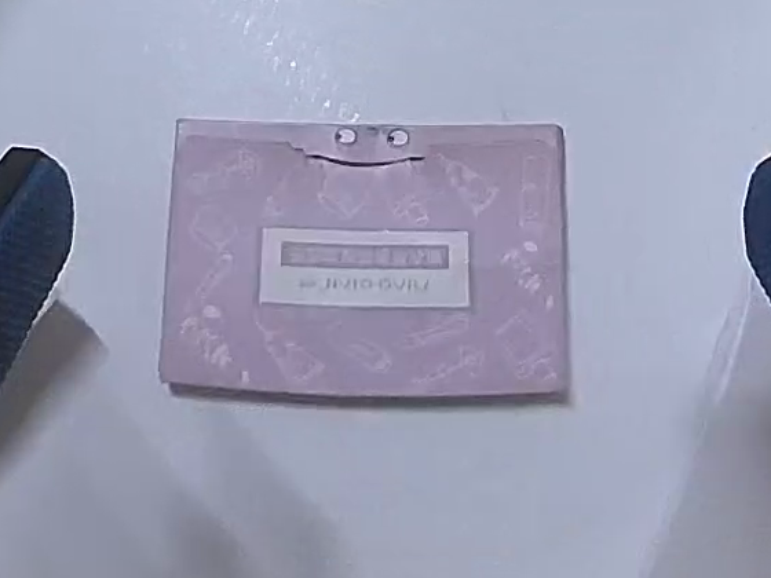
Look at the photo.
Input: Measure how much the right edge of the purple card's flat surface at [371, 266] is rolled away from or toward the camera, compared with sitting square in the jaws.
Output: toward the camera by 2 degrees
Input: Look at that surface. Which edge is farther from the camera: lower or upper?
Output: the upper edge
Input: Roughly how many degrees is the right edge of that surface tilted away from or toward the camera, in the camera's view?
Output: toward the camera by 4 degrees
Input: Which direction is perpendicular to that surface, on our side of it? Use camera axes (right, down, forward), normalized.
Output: x=-0.06, y=-0.13, z=-0.99
